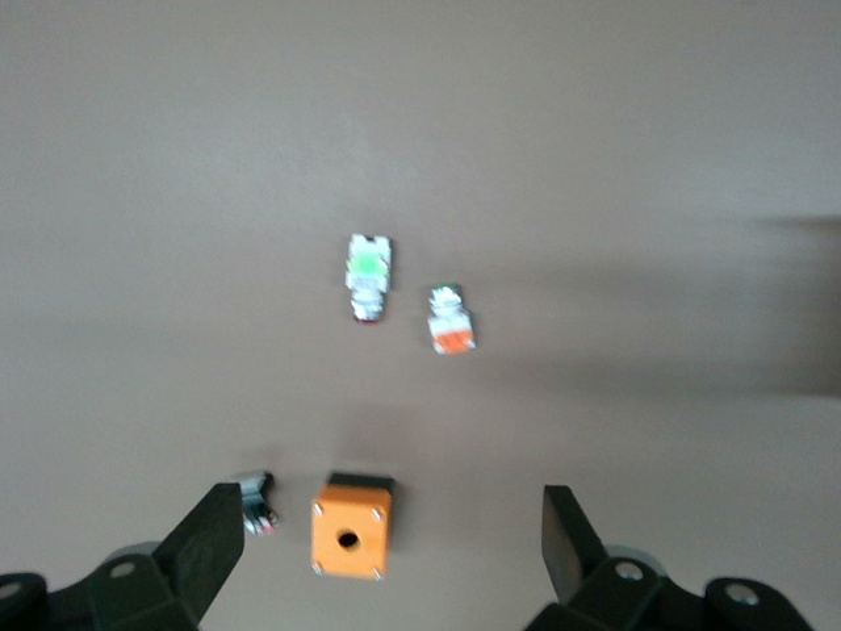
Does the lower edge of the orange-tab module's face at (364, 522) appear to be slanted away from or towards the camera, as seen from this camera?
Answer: away
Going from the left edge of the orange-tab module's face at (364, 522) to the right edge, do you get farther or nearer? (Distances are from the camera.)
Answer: nearer
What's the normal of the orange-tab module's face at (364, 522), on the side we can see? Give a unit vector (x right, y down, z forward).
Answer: (-0.08, 0.18, -0.98)
